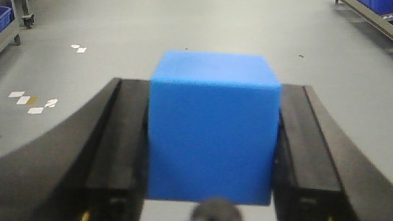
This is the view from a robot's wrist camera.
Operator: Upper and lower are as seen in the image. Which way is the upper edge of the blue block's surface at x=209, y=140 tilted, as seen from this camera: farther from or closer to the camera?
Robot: Closer
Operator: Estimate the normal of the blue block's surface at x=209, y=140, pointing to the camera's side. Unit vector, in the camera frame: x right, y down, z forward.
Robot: x=-0.05, y=0.50, z=-0.86
